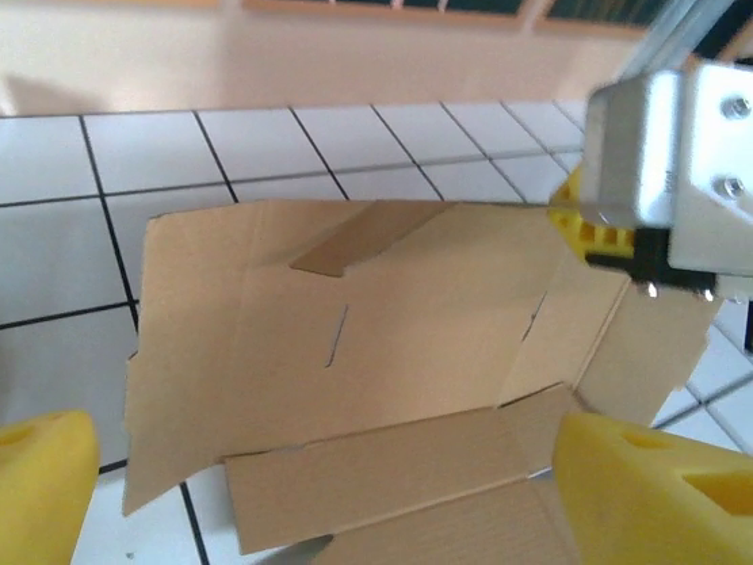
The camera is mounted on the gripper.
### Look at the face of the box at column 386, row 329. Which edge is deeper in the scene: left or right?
Right.

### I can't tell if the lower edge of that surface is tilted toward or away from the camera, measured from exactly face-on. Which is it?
Away.

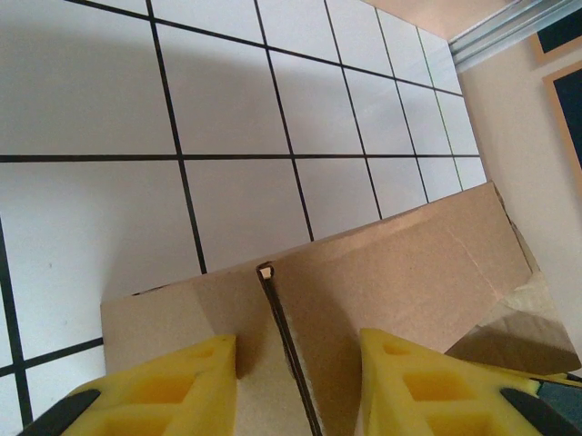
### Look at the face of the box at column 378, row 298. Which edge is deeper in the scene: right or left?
Right.

